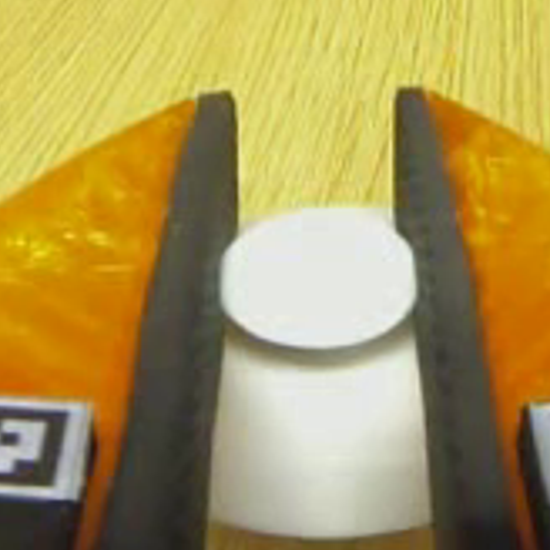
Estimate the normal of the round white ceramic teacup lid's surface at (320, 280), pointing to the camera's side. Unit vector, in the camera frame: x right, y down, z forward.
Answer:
x=-0.06, y=-0.63, z=-0.78
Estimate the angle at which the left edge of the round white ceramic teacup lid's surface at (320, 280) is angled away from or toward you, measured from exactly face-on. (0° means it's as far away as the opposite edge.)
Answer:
Away by 3 deg.
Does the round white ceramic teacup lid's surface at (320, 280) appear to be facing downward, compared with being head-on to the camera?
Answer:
No.
